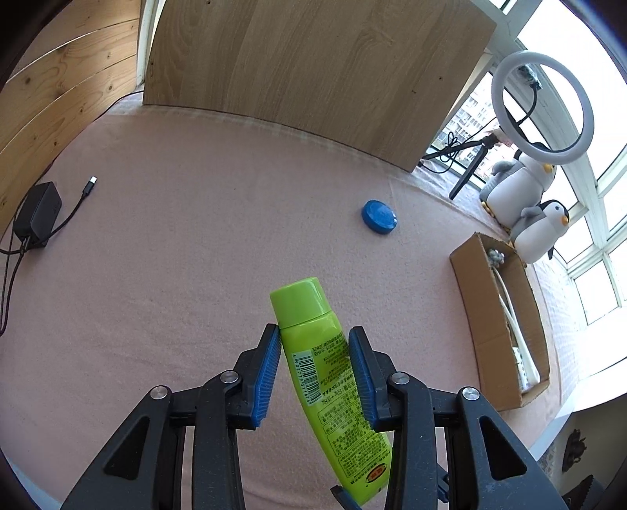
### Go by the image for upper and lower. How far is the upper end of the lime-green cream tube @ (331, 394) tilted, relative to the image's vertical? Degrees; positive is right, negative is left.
-22

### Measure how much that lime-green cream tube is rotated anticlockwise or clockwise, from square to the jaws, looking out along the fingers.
22° anticlockwise

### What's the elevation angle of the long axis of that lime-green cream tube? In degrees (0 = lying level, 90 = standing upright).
16°

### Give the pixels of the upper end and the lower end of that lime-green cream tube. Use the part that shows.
(289, 284) and (378, 499)

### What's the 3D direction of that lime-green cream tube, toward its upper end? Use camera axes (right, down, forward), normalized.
[-0.34, -0.93, 0.12]

